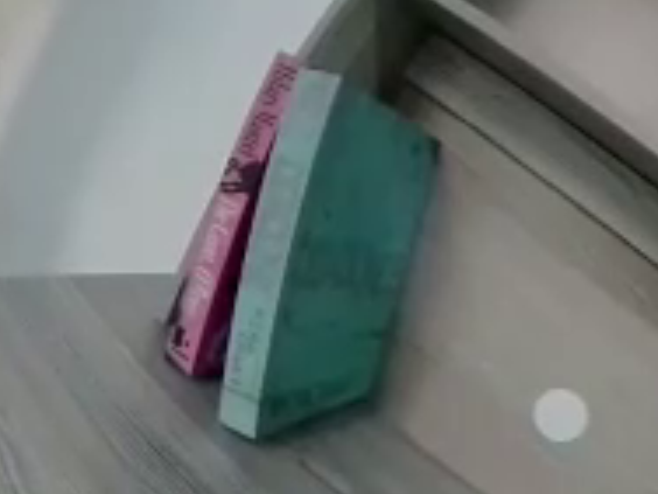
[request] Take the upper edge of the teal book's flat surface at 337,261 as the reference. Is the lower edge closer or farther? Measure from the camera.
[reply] Farther.
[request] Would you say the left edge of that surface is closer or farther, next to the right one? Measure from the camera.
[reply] Closer.
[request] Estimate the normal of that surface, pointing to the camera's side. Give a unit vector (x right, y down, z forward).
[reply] x=0.78, y=0.27, z=-0.57
